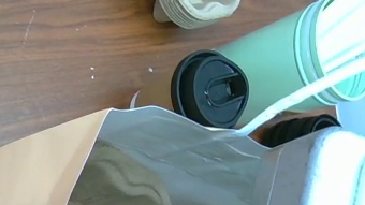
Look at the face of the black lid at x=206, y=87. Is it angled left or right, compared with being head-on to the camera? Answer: right
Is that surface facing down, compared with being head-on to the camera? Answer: no
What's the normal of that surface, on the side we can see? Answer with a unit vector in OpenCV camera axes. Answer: [0.67, -0.19, -0.71]
